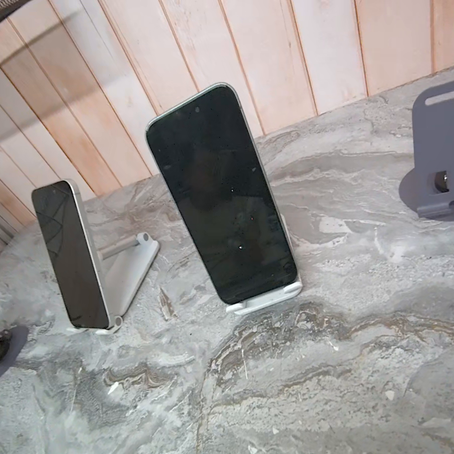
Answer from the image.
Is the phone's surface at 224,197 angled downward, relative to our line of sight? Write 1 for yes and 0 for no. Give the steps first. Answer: Normal (right, down, forward): x=-0.12, y=0.29, z=-0.95
Result: 1
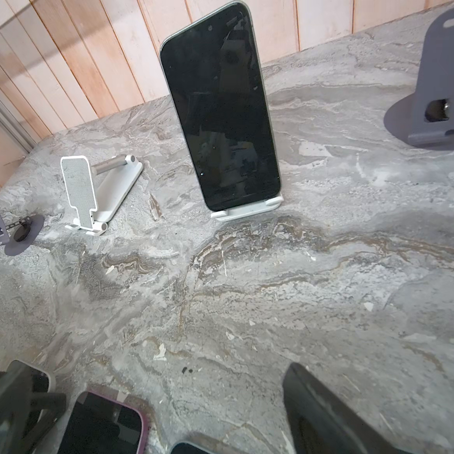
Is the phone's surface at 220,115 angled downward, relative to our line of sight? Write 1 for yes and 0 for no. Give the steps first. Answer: Normal (right, down, forward): x=-0.03, y=0.50, z=-0.86
Result: 1
